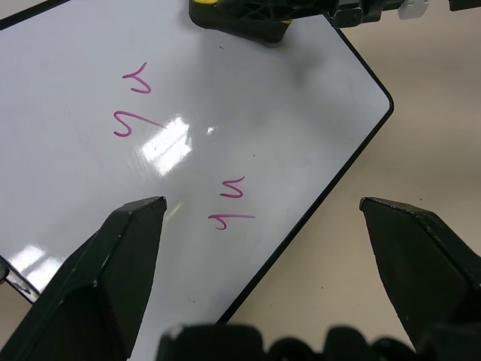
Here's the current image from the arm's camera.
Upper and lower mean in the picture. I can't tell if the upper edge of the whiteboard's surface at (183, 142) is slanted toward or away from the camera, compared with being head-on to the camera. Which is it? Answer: away
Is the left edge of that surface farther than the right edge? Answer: nope
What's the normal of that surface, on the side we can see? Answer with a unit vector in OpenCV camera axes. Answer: x=0.34, y=-0.24, z=-0.91
